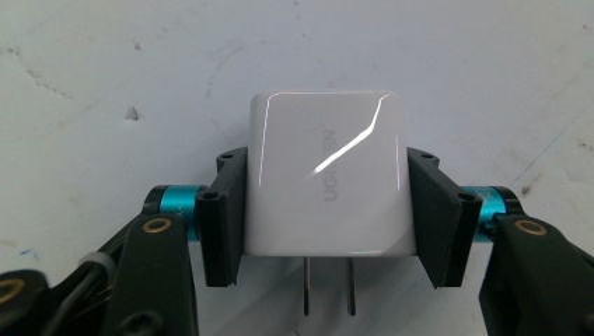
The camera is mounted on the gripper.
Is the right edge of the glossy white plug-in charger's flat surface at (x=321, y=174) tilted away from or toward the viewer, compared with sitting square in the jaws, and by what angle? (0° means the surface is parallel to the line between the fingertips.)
toward by 1 deg
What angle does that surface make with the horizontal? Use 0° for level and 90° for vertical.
2 deg
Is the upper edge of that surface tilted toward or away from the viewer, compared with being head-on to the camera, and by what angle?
away by 15 deg
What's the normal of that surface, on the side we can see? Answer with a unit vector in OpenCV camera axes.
[-0.02, -0.27, -0.96]
